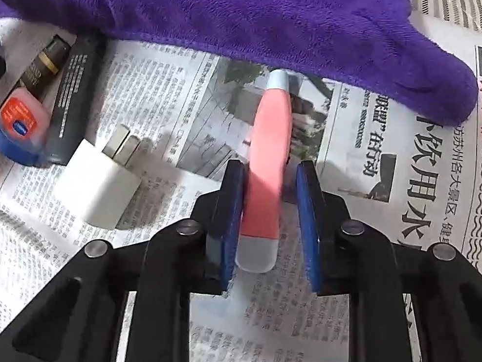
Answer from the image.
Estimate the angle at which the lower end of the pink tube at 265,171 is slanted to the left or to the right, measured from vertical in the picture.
7° to the left
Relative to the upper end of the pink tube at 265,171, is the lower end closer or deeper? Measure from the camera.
closer
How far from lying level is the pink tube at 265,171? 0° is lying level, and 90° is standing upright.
7°
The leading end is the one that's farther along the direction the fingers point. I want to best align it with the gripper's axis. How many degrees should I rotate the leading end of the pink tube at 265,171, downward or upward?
turn it 41° downward
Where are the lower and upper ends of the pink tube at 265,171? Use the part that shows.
253,273 and 278,69
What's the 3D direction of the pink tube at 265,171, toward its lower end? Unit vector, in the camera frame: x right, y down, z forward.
x=-0.15, y=0.95, z=-0.28
